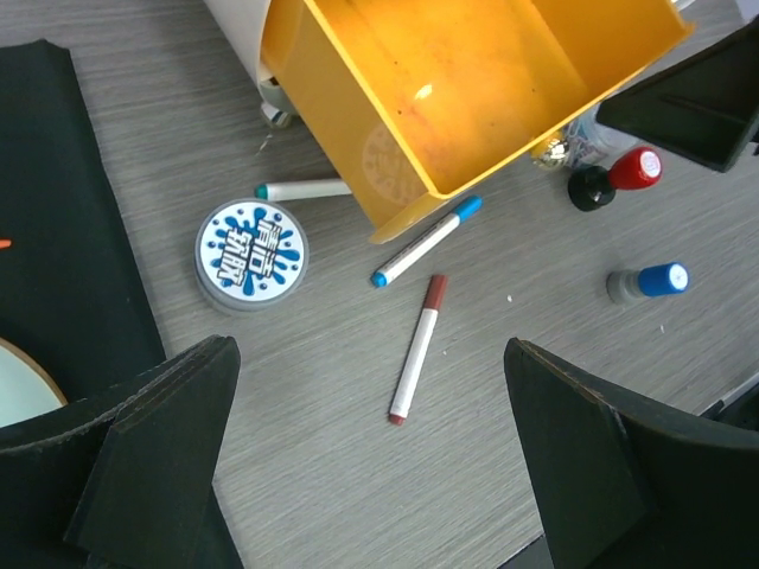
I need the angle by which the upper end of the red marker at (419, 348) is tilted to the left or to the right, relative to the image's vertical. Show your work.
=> Ends: upper (441, 274); lower (395, 424)
Result: 17 degrees to the right
